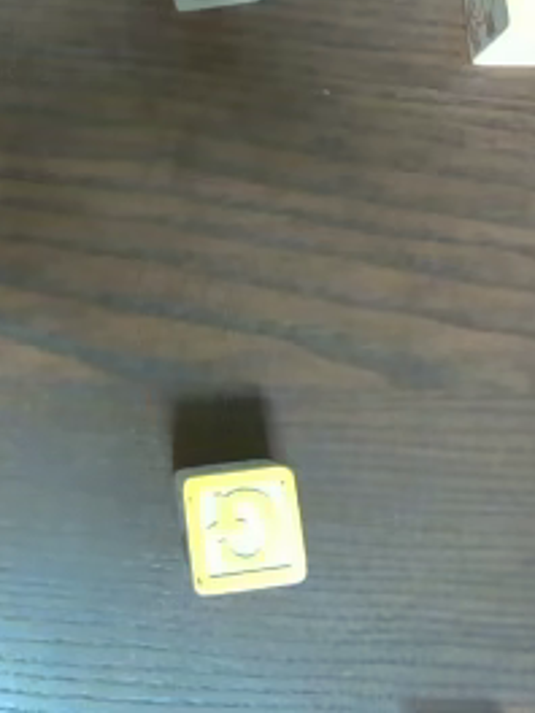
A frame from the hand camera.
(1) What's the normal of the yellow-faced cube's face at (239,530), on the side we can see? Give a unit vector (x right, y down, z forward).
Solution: [0.18, -0.03, -0.98]
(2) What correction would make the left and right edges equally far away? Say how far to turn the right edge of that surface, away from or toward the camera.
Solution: turn it toward the camera by 8 deg
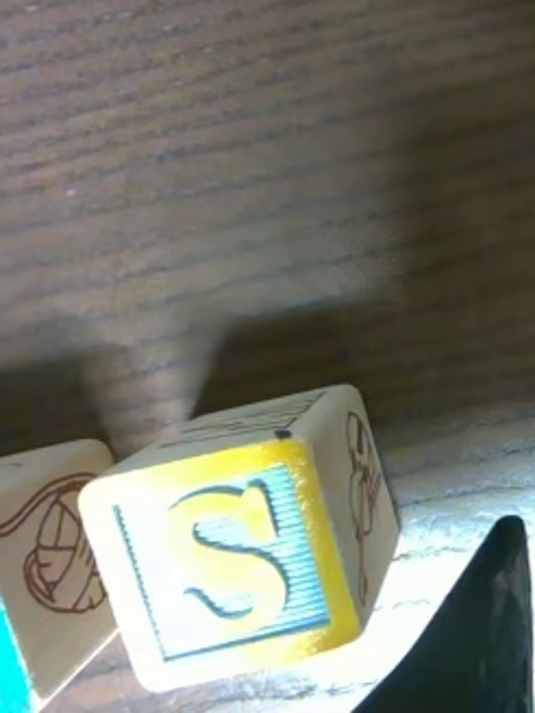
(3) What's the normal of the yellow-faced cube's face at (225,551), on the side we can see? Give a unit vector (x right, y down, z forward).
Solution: [-0.33, 0.18, -0.92]
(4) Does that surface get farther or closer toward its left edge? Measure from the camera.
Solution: farther
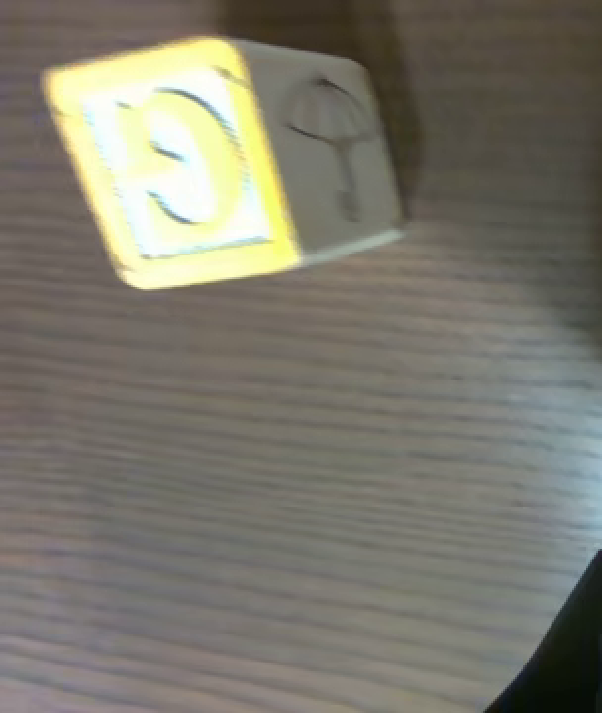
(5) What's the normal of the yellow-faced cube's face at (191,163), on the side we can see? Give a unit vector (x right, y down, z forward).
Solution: [-0.58, 0.32, -0.75]
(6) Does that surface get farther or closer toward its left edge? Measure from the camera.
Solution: farther
